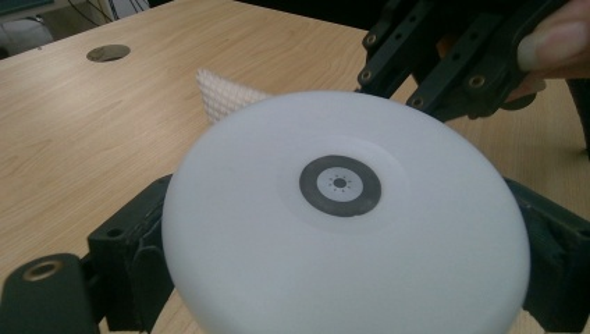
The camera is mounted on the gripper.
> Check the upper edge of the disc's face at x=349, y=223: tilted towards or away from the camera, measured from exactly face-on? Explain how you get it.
Normal (right, down, forward): [0.01, -0.70, -0.71]
Result: away
